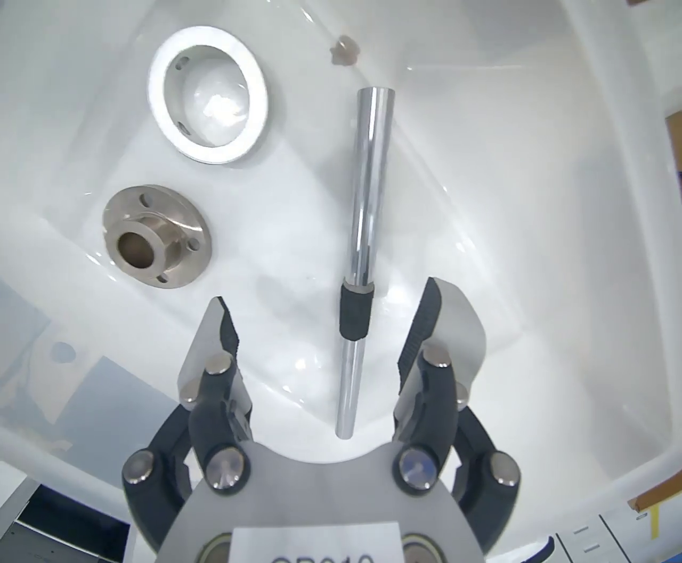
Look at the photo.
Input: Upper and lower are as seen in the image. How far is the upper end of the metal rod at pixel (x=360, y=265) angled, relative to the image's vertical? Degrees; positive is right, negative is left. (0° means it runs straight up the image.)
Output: 6
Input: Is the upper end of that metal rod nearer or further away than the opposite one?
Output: nearer
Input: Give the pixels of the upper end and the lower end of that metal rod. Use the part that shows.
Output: (x=377, y=87) and (x=343, y=439)
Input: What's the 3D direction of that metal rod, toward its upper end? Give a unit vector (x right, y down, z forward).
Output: (0.06, -0.88, -0.47)
